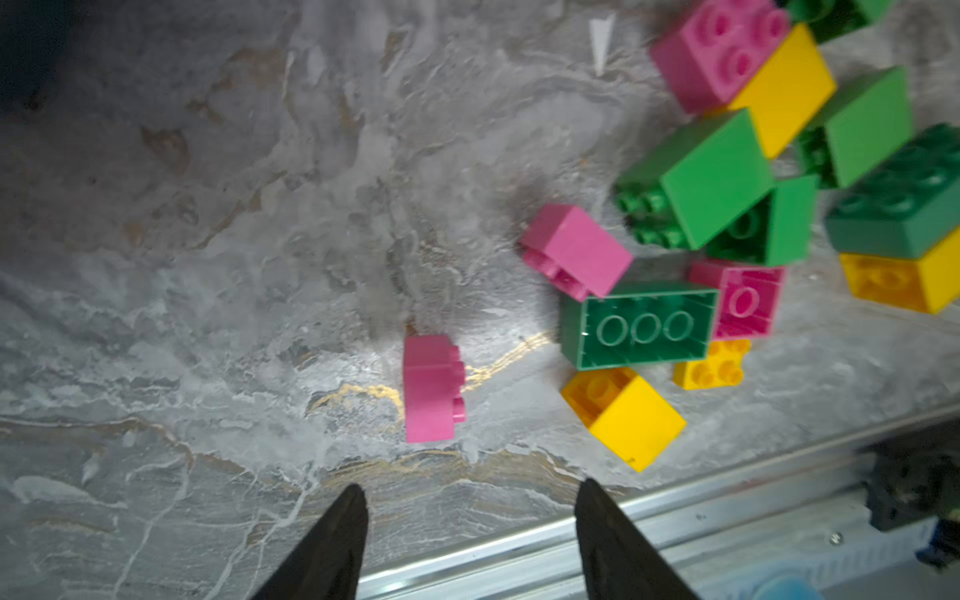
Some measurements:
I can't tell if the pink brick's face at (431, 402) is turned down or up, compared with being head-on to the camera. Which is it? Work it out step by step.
Normal (right, down, forward): [0.18, 0.28, -0.94]
Result: down
